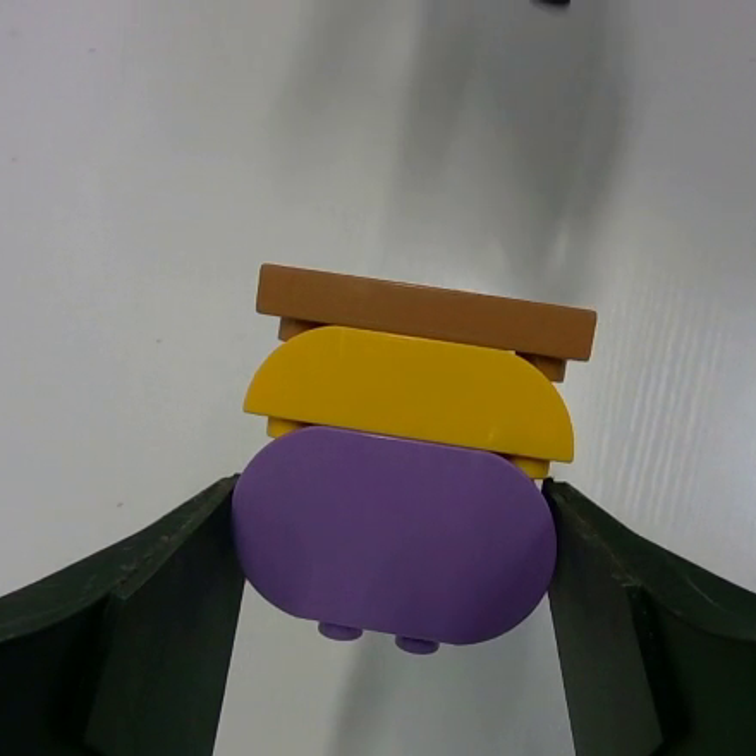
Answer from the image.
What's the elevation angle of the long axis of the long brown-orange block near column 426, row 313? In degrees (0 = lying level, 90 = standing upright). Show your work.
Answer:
Ends: right column 593, row 339; left column 258, row 287
Axis, left to right (right, down, forward): x=0.98, y=0.16, z=-0.15
Up: x=-0.18, y=-0.22, z=-0.96
Result: 4 degrees.
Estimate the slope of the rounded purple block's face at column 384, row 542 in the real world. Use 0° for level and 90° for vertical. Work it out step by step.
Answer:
Normal (right, down, forward): x=-0.16, y=-0.05, z=-0.99
Up: x=-0.18, y=-0.22, z=-0.96
Result: 10 degrees.
